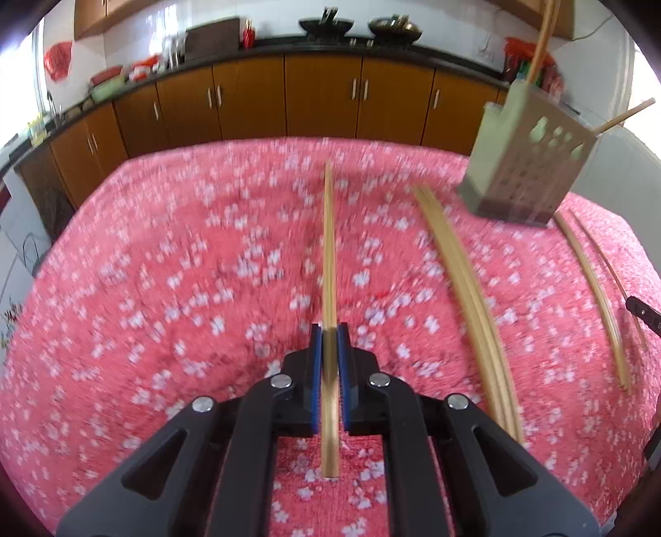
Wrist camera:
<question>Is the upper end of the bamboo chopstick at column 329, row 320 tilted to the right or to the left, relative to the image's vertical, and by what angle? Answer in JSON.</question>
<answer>{"direction": "none", "degrees": 0}</answer>
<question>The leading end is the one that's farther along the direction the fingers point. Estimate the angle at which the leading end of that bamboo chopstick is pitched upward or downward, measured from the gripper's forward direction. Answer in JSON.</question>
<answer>{"direction": "up", "degrees": 35}</answer>
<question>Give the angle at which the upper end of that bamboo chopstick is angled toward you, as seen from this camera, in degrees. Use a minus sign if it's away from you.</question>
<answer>-43</answer>
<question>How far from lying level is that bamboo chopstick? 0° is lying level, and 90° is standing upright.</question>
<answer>0 degrees</answer>
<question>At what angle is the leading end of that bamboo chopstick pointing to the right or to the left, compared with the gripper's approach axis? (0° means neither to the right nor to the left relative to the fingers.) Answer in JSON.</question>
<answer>{"direction": "none", "degrees": 0}</answer>
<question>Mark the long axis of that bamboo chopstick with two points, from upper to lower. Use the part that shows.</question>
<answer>column 329, row 161 and column 330, row 477</answer>
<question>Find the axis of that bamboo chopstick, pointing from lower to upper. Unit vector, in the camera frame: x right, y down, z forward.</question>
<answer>x=-0.01, y=-0.77, z=0.64</answer>
